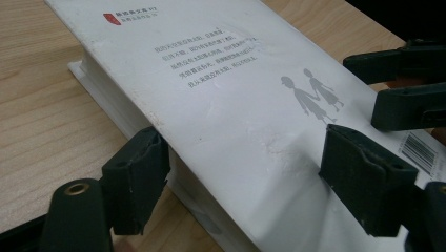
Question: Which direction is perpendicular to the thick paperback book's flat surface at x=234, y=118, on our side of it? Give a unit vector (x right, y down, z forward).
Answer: (0.31, -0.51, -0.80)

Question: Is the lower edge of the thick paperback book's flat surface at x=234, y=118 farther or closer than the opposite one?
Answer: closer

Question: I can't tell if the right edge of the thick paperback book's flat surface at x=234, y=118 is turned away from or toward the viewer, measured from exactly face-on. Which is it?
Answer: away

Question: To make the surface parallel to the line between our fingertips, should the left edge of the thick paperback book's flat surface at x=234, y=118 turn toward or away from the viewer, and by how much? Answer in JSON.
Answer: {"turn": "away", "degrees": 18}

